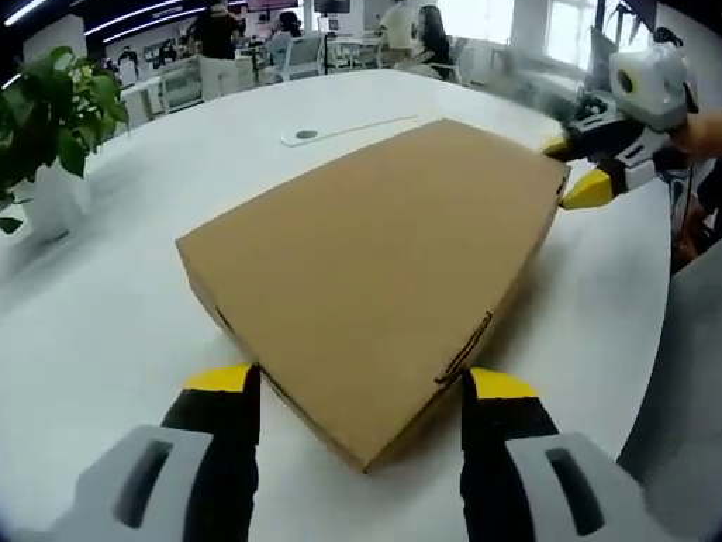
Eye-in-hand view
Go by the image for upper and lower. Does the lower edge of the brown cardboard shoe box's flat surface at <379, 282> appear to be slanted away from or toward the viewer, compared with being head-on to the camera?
Toward.
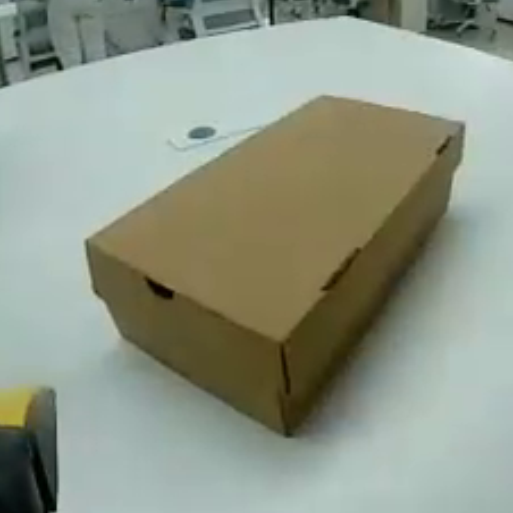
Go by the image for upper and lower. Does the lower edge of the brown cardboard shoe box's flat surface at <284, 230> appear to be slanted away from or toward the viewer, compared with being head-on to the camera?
Toward.
